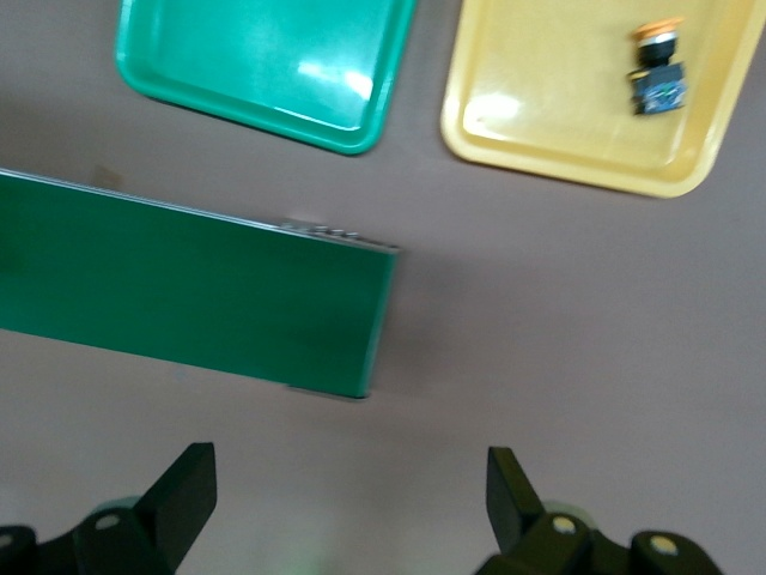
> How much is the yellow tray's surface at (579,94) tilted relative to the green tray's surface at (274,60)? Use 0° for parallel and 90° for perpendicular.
1°
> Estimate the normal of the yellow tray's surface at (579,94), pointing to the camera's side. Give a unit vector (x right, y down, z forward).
(-0.01, 0.27, -0.96)
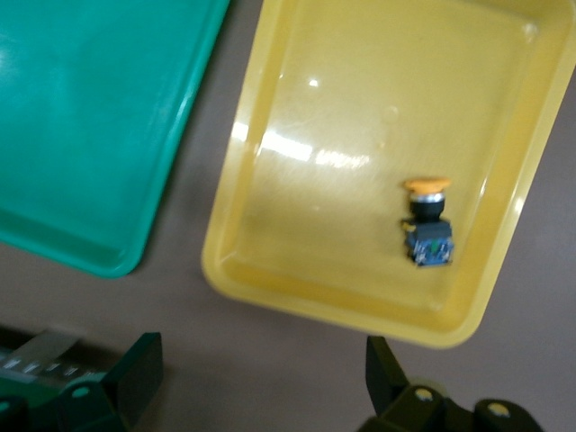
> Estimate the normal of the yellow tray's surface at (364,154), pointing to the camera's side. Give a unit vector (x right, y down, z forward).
(0.02, 0.14, -0.99)
